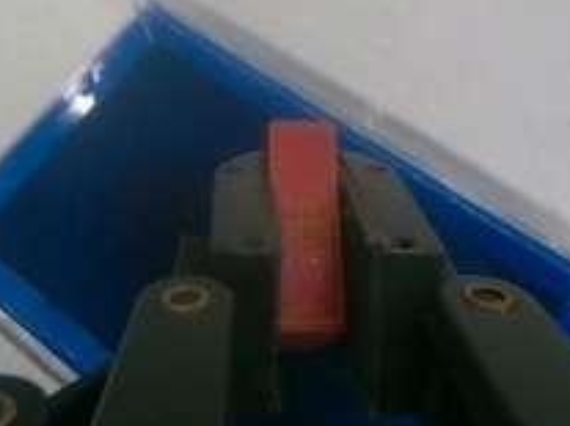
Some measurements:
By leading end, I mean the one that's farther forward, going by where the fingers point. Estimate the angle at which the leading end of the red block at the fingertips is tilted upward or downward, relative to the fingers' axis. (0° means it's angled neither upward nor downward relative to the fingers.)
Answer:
Up by 47 degrees.
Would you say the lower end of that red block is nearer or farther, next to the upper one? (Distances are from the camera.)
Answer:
Nearer.
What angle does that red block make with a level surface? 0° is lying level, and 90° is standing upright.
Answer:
3 degrees.
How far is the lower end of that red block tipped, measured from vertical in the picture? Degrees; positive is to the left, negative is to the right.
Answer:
-2
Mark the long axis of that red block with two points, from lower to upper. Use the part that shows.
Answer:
[313, 347] and [305, 120]
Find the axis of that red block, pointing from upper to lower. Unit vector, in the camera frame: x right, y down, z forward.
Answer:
x=0.01, y=0.93, z=-0.37
